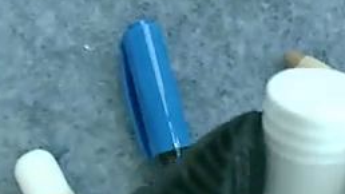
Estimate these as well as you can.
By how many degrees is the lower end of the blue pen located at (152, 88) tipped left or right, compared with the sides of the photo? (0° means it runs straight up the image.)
13 deg right
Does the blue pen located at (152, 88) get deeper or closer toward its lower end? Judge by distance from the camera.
closer
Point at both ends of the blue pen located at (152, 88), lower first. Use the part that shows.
(167, 156) and (137, 20)
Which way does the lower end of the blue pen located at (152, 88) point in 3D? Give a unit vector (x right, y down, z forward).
(0.23, 0.96, -0.15)
